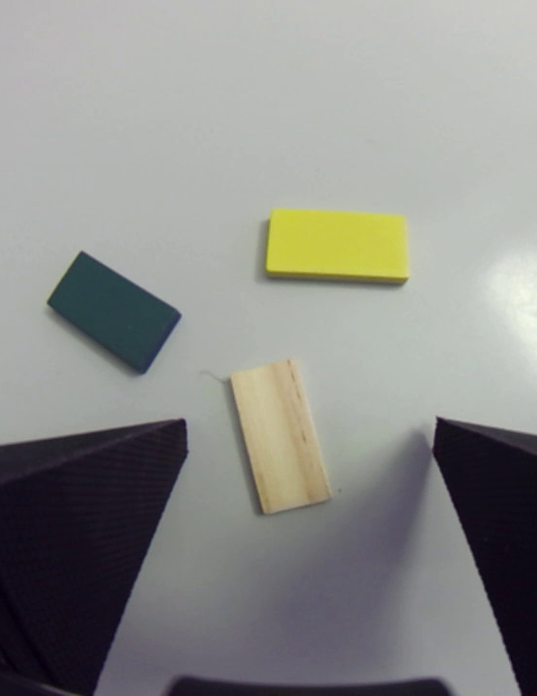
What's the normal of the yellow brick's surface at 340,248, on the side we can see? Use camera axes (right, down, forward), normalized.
x=-0.07, y=-0.19, z=-0.98
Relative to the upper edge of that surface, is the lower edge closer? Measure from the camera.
yes
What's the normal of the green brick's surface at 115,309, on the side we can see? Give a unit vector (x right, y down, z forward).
x=-0.06, y=-0.20, z=-0.98
